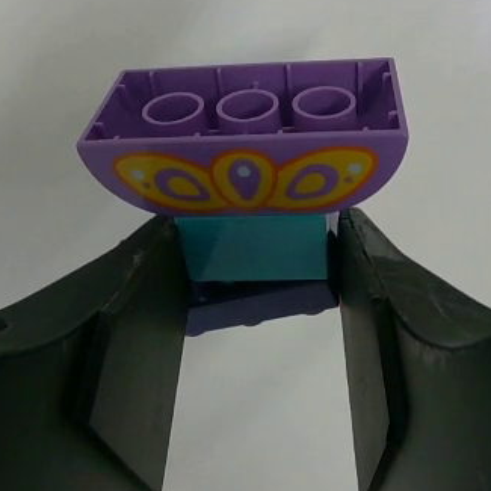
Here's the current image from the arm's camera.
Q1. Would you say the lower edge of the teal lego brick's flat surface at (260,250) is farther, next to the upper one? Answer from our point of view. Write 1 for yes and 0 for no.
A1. 1

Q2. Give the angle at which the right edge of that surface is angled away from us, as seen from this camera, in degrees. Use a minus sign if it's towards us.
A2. -7

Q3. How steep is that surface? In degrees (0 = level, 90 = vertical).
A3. 13°.

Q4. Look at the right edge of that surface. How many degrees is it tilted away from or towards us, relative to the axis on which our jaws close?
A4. Towards by 3°.

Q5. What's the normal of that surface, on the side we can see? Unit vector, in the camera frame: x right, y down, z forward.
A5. (-0.11, 0.67, -0.73)

